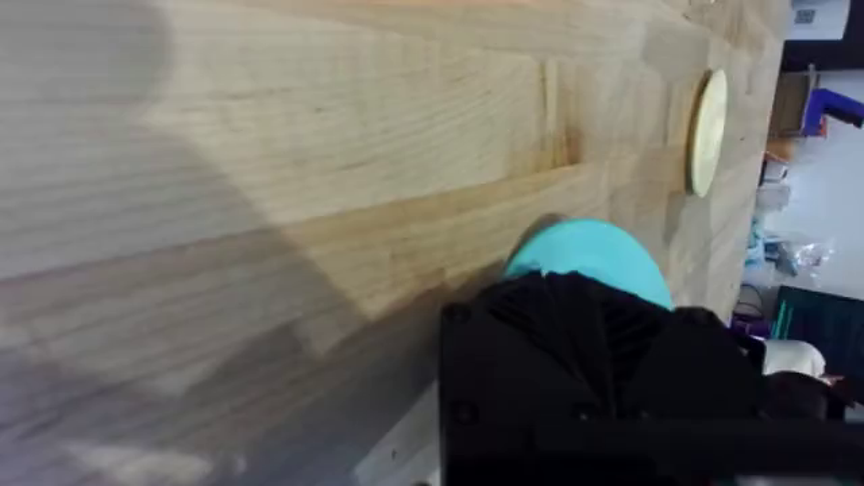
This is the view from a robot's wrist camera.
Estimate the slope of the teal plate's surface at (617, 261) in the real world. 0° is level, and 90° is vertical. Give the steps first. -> Normal (right, down, forward): [0.43, 0.02, -0.90]
Up: [0.78, 0.15, -0.60]
Result: 28°
